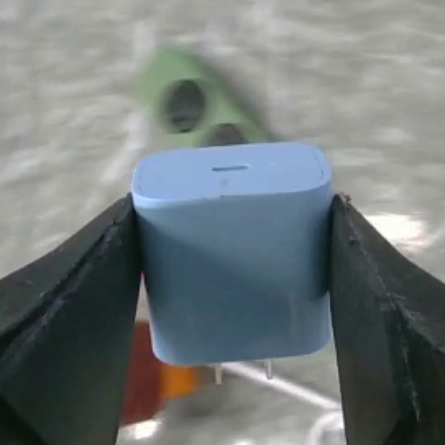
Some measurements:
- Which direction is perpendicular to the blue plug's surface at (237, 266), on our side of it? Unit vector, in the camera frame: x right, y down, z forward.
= [-0.01, 0.45, -0.89]
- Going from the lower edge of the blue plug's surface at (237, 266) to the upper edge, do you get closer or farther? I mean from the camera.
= Closer.
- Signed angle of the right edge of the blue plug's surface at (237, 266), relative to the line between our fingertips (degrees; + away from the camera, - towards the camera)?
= 3
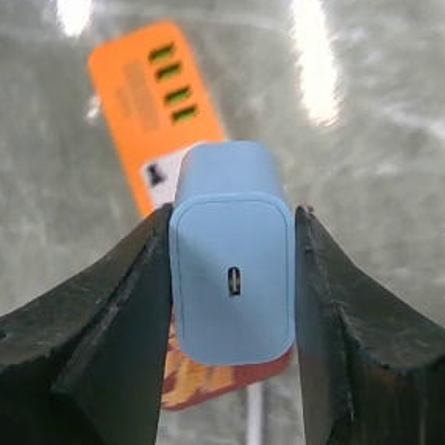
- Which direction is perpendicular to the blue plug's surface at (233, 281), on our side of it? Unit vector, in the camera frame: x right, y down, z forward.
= [0.03, 0.34, -0.94]
